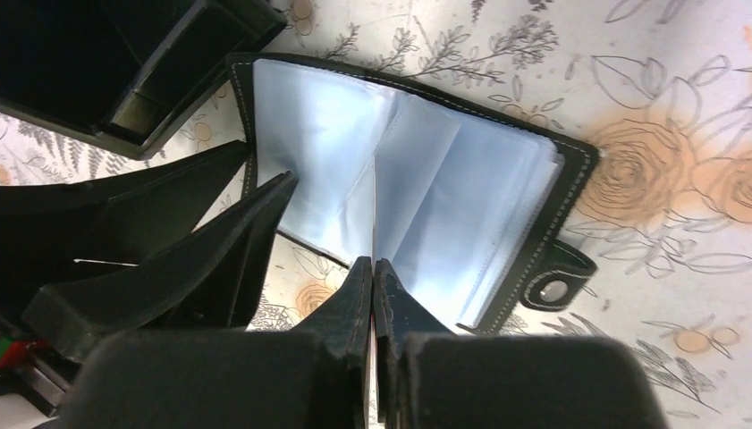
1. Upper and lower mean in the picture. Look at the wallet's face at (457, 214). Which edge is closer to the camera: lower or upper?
Upper
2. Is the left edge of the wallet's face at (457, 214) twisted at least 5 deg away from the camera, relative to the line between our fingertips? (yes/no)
Yes
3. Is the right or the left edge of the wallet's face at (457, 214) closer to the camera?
Right
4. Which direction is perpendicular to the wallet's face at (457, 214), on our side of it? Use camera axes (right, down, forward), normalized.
[-0.39, 0.34, -0.85]
